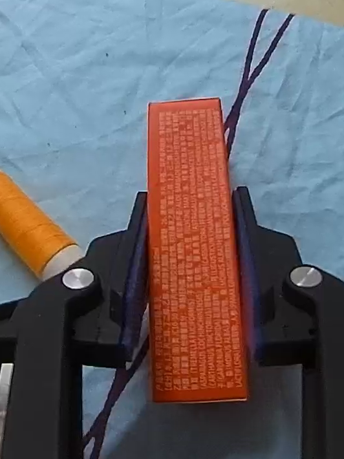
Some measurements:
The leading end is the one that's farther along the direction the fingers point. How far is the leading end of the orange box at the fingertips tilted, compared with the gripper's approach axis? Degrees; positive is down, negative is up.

-38

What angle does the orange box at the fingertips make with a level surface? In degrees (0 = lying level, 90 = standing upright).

0 degrees

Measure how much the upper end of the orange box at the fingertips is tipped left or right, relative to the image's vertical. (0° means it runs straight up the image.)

left by 3 degrees

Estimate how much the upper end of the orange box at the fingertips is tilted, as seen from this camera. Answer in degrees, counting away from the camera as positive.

19

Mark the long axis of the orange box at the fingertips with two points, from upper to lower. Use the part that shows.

x=184, y=100 and x=202, y=403

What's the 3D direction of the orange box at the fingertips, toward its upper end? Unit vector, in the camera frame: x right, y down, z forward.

[-0.03, -0.94, 0.33]

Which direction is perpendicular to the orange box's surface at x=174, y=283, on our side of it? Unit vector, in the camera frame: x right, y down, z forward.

[-0.12, -0.33, -0.94]

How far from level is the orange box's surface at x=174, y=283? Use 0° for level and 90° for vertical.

0 degrees

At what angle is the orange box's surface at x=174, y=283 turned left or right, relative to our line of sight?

left by 7 degrees

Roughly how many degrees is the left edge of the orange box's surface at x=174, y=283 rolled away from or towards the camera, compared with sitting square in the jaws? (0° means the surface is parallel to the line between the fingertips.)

away by 5 degrees

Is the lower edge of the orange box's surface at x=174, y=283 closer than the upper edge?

yes

